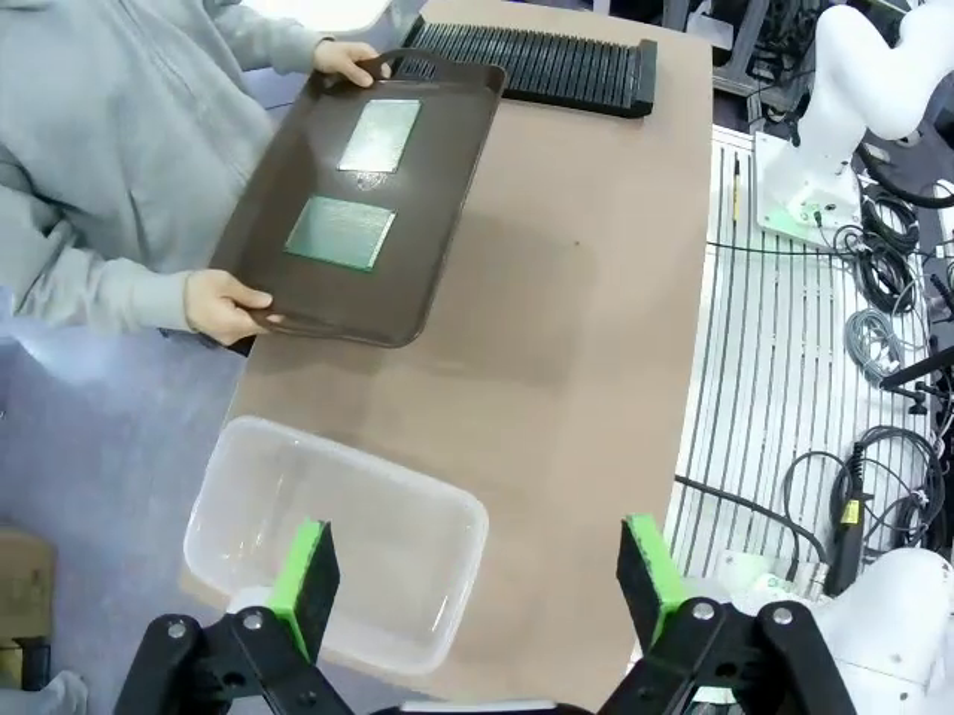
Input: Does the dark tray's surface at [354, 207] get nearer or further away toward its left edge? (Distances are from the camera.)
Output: further away
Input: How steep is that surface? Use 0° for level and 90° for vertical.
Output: 6°
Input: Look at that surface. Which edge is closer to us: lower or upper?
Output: lower
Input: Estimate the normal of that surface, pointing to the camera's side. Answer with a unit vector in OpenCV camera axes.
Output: (-0.17, -0.30, -0.94)
